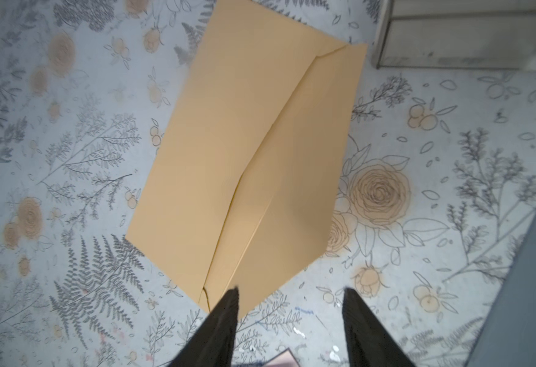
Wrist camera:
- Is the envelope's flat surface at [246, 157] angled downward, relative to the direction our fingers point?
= nope
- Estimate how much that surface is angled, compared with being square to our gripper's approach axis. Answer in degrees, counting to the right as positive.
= -16
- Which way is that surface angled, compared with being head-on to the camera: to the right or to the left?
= left
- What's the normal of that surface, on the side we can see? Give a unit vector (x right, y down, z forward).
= x=-0.36, y=0.04, z=-0.93
